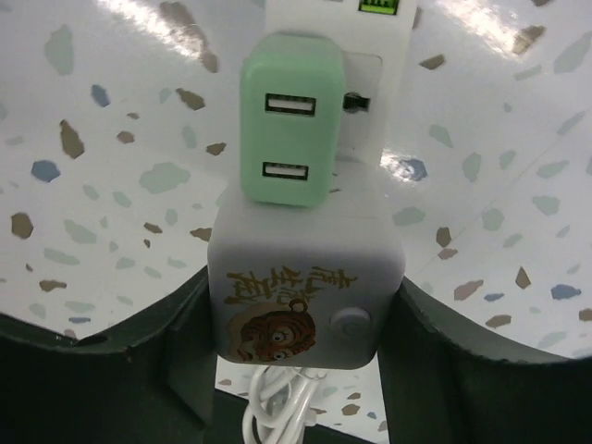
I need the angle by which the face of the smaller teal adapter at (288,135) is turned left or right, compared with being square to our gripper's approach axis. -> 1 degree left
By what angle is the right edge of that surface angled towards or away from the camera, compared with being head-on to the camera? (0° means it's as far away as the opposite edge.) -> 3 degrees towards
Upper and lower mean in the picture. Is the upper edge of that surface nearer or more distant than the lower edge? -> Nearer
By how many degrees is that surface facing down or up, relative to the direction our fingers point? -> 14 degrees up
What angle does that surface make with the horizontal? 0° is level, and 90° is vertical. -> 2 degrees
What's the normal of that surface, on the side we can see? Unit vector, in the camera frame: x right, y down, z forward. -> (-0.03, 0.57, -0.82)
